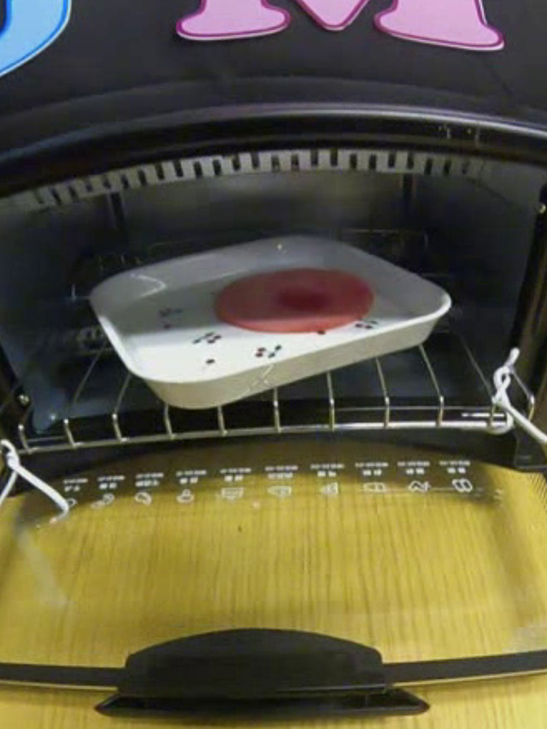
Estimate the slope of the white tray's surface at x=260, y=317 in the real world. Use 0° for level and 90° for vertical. 2 degrees
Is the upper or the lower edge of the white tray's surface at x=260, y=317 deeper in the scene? upper
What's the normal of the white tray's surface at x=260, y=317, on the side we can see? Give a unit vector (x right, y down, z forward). (-0.08, -0.81, -0.58)
